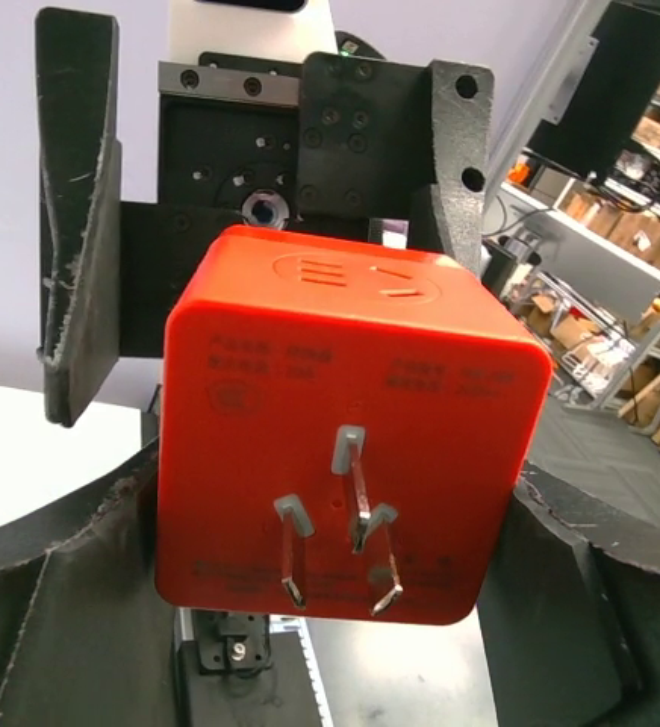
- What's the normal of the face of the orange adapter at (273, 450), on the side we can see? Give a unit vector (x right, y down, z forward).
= x=0.05, y=0.35, z=-0.94
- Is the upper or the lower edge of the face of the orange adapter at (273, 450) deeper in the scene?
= lower
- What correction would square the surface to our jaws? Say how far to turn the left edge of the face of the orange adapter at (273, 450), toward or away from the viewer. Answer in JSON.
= {"turn": "away", "degrees": 3}
